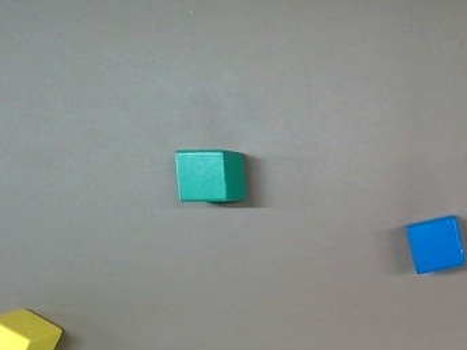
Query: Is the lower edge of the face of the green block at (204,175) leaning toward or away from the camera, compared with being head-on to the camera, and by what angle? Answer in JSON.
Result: {"direction": "toward", "degrees": 1}
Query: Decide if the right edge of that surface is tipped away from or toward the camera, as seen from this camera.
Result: toward
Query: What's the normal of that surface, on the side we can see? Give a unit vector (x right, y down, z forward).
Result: [-0.37, -0.02, -0.93]
